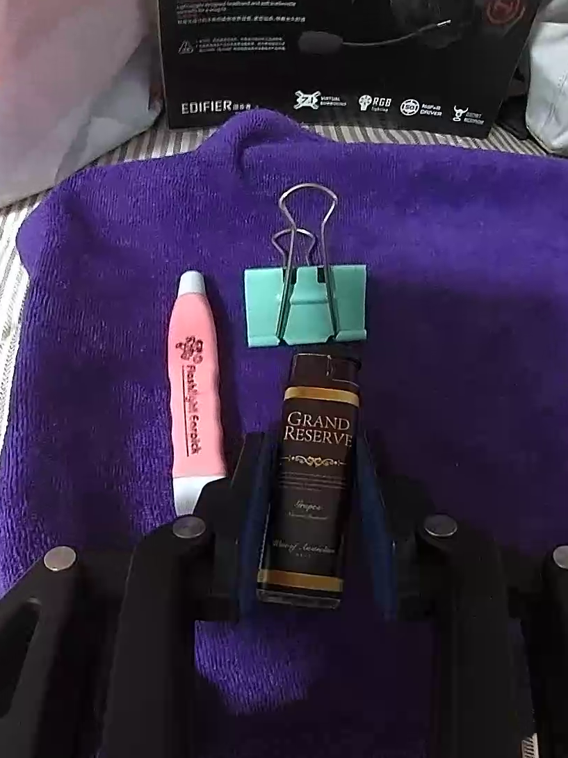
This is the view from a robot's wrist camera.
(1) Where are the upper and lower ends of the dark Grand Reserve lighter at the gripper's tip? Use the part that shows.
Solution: (326,347) and (296,607)
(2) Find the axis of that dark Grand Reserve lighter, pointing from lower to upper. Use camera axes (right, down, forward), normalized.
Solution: (0.14, -0.89, 0.42)
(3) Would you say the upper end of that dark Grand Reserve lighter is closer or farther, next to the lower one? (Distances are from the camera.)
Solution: farther
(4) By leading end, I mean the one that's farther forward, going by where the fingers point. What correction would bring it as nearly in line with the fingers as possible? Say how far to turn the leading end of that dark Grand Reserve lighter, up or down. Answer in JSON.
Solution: {"turn": "down", "degrees": 43}
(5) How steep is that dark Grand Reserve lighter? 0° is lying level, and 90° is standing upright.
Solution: 1°
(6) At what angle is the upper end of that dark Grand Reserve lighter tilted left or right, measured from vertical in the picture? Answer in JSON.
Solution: {"direction": "right", "degrees": 7}
